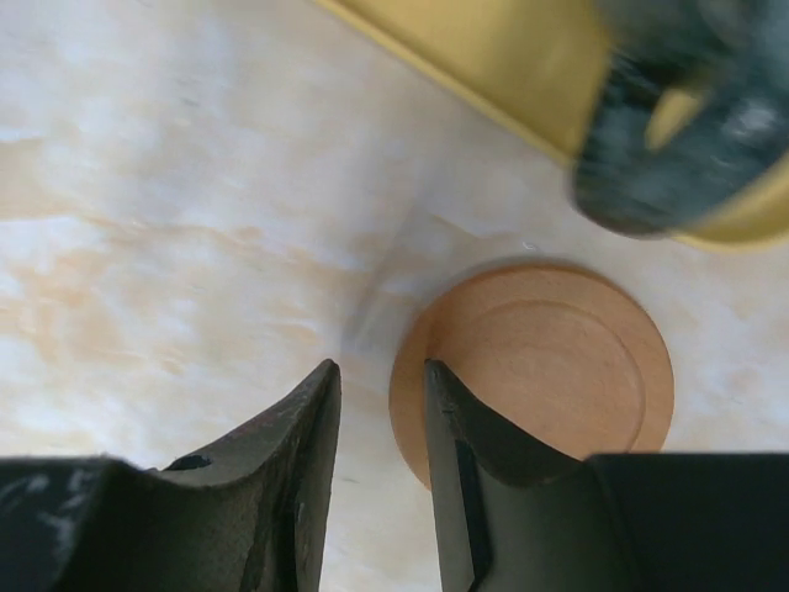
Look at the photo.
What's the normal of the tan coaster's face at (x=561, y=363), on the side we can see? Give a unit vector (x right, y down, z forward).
(-0.05, 0.22, -0.97)
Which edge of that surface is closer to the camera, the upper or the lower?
upper
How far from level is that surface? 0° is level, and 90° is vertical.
0 degrees
